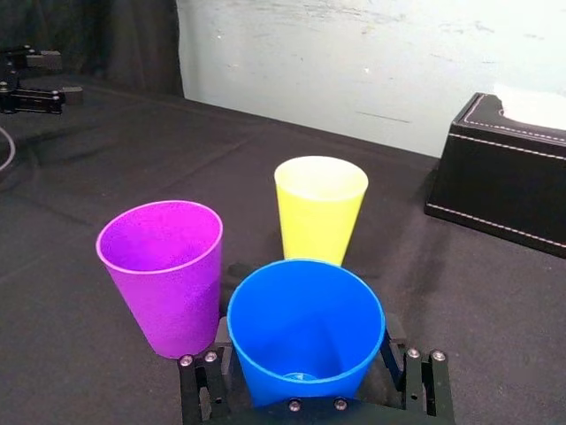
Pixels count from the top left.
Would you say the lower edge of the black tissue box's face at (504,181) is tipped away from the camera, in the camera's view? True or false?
True.

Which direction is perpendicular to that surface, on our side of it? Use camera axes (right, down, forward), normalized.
(-0.57, 0.45, -0.69)

